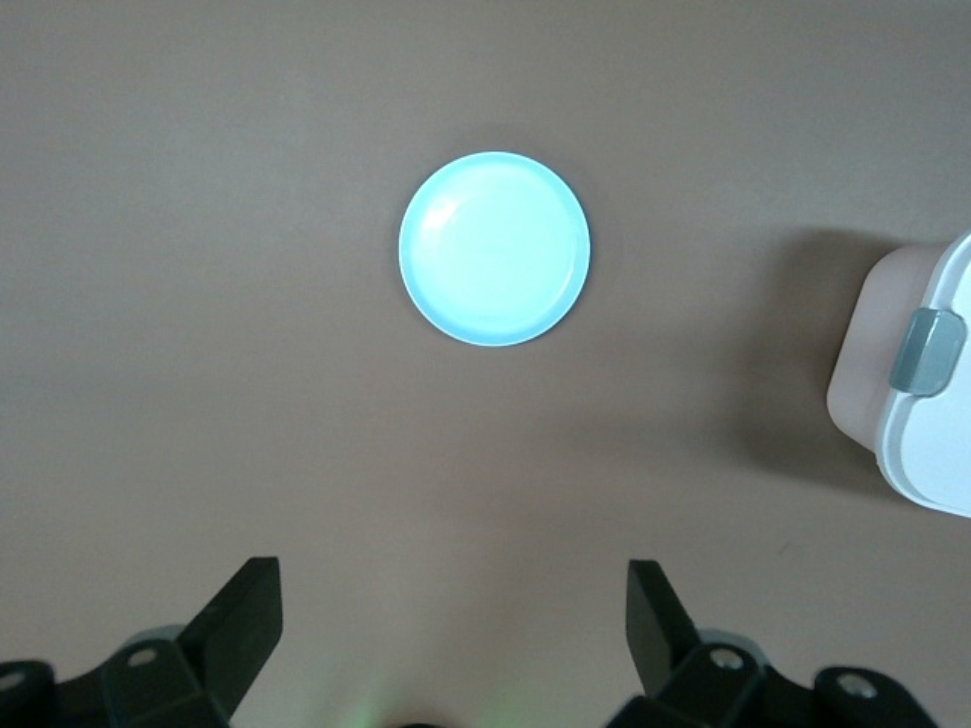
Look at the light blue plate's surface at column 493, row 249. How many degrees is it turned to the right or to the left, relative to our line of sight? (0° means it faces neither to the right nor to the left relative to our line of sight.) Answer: 1 degree left
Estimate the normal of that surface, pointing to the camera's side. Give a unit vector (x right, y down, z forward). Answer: x=-0.04, y=0.19, z=-0.98
